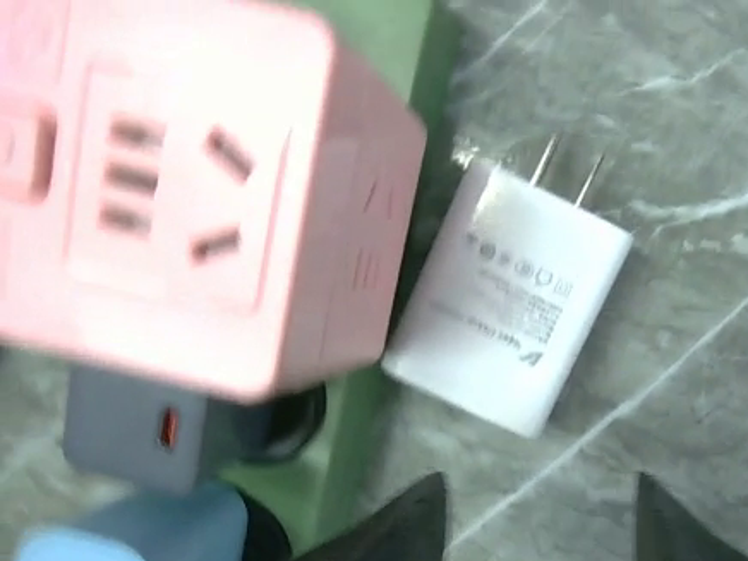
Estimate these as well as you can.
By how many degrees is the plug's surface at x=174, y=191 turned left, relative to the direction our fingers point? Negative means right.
0
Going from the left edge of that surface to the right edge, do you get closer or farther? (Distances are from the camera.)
Closer.
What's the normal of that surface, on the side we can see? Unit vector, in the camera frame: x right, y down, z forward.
[-0.27, 0.01, -0.96]
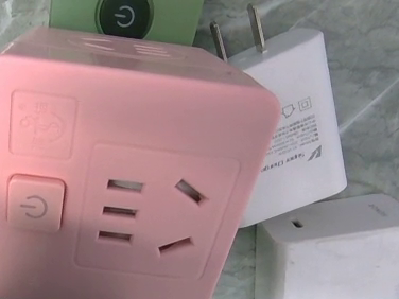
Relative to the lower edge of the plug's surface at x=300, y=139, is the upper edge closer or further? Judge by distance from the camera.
Closer.
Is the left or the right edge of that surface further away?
The right edge.
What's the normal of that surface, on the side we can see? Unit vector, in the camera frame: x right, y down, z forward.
[0.23, 0.31, -0.92]
